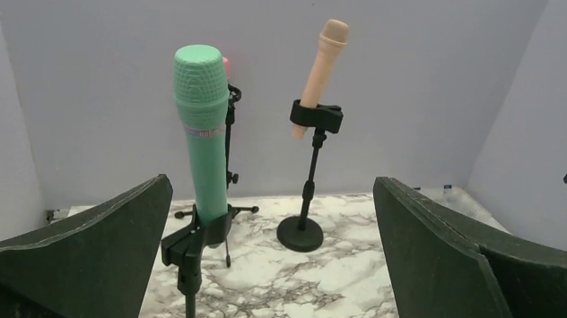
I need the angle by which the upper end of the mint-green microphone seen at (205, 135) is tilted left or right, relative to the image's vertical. 5 degrees left
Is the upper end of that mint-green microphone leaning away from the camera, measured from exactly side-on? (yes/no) no
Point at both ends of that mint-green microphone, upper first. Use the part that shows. (197, 45) and (212, 224)
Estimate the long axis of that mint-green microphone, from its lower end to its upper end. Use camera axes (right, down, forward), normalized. [0.08, -0.72, -0.69]
